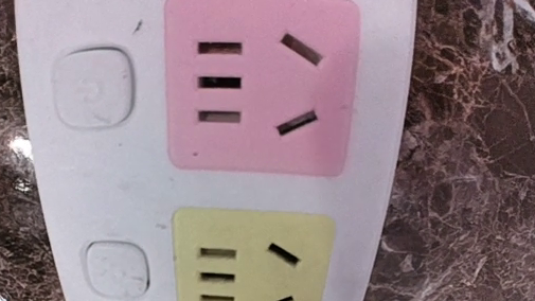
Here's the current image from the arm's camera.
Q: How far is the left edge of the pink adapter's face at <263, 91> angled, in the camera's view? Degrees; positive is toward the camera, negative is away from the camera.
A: 1
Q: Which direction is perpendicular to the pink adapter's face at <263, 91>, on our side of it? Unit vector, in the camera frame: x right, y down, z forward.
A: x=0.03, y=0.27, z=-0.96
